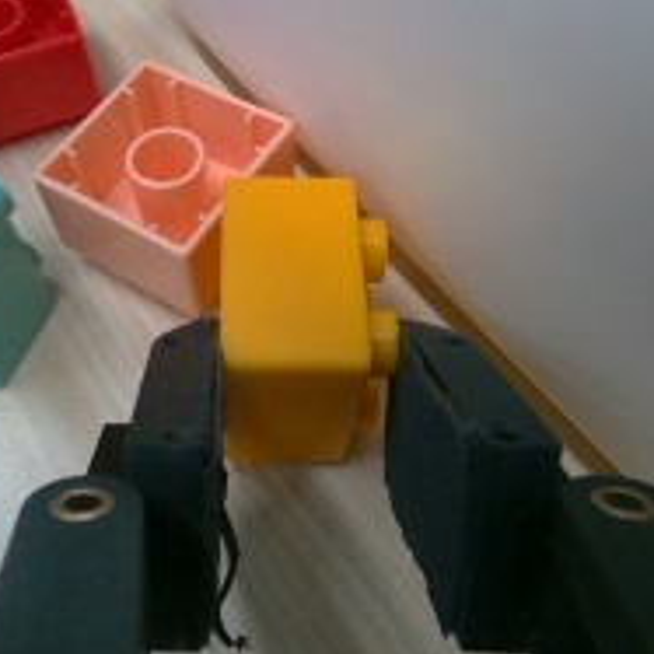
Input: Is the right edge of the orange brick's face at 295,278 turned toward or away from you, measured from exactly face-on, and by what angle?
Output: 2° away
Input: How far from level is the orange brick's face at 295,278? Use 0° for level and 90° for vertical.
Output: 2°
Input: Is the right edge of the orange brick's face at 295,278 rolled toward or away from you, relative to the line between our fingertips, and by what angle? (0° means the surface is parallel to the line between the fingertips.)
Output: 2° toward
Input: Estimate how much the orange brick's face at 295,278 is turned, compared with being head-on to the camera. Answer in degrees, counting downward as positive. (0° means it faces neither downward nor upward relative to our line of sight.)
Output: -33
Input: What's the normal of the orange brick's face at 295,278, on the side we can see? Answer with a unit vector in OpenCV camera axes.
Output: [0.07, -0.49, -0.87]
